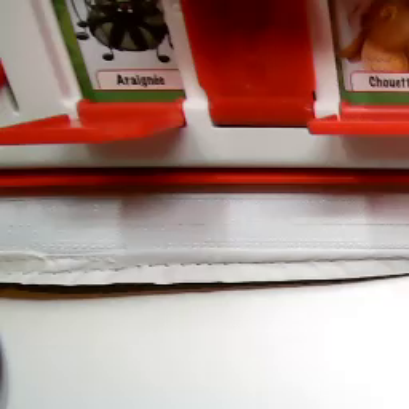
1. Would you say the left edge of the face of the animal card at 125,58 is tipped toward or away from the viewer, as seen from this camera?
Away.
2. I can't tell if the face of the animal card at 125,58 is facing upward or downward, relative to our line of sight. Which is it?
Down.
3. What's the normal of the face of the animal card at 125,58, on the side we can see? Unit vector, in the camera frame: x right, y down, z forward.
(-0.33, 0.38, -0.87)
